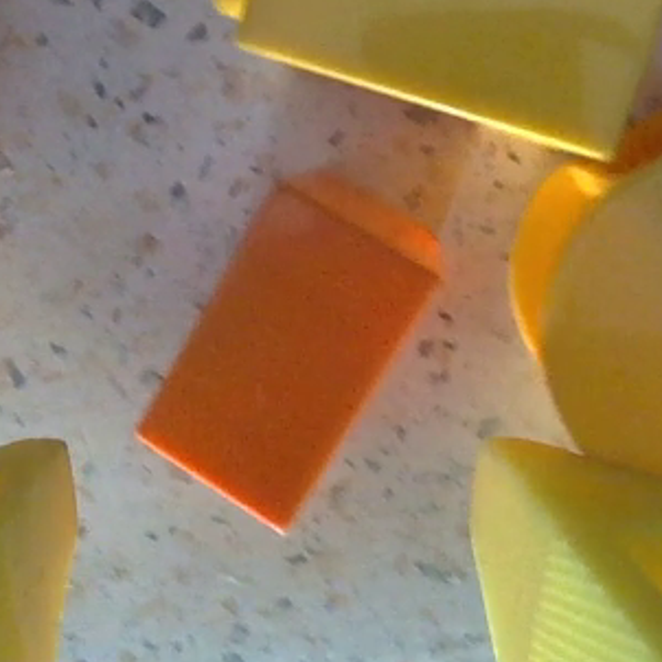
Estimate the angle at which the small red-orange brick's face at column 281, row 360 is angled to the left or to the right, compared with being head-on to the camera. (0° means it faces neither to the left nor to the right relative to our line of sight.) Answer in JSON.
{"direction": "left", "degrees": 12}
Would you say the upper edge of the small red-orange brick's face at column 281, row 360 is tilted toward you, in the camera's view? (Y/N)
Y
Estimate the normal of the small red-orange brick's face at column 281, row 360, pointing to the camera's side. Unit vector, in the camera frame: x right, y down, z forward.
(-0.15, 0.17, -0.97)
